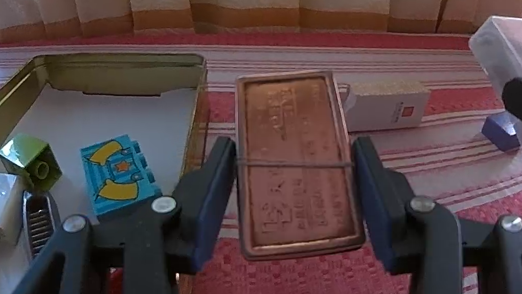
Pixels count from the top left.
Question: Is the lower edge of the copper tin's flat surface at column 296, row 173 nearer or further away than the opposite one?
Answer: nearer

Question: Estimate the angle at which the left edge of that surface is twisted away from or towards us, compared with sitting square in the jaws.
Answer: 1 deg away

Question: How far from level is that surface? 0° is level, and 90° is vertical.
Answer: 24 deg

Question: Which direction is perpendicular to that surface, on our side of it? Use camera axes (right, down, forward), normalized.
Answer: x=-0.09, y=-0.40, z=-0.91

